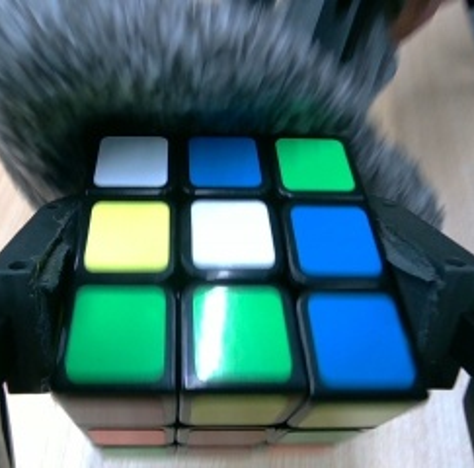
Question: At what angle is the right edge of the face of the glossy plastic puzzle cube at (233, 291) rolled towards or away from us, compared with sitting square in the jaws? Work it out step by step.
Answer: Normal (right, down, forward): (0.09, -0.59, -0.80)
Line between the fingertips: (0.99, 0.01, 0.11)
Result: 0 deg.

